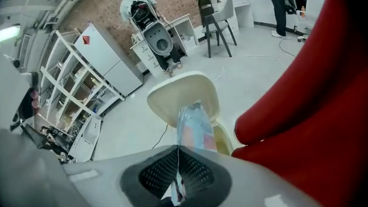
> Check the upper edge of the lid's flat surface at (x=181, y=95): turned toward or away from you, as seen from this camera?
toward
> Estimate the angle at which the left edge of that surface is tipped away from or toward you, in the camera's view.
6° toward
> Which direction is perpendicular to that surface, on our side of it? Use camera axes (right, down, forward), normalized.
(0.09, 0.76, -0.65)
